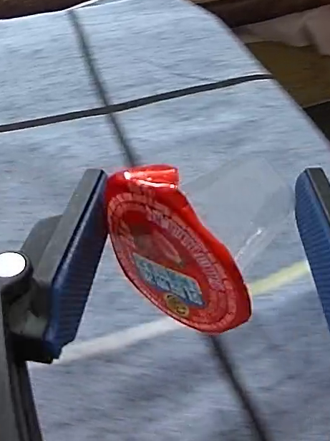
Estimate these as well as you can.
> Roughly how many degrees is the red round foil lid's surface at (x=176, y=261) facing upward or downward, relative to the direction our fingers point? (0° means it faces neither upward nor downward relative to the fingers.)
down by 6 degrees
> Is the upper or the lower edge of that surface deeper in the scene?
lower
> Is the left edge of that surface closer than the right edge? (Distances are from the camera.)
no
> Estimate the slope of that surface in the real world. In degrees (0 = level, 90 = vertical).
82 degrees
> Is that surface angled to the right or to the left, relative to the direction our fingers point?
left
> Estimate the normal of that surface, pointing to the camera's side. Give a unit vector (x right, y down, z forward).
[-0.66, 0.51, -0.55]
